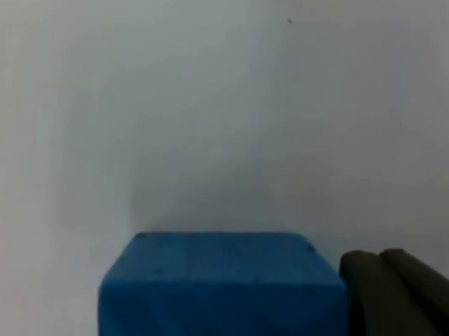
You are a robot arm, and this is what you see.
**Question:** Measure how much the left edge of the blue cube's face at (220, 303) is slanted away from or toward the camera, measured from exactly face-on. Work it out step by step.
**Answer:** Normal (right, down, forward): [0.01, -0.05, -1.00]
Result: 0°

